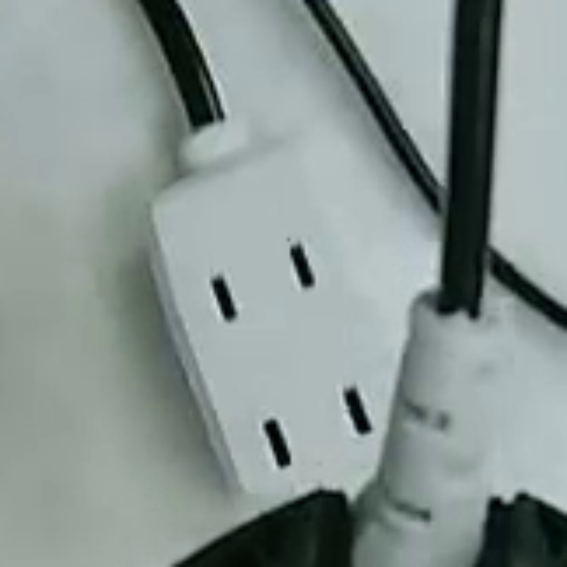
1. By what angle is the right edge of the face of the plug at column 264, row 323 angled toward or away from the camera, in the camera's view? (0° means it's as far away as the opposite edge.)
Toward the camera by 5 degrees
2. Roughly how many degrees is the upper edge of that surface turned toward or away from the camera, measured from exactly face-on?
Away from the camera by 10 degrees
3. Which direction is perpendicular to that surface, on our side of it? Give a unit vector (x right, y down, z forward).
x=-0.07, y=-0.19, z=-0.98
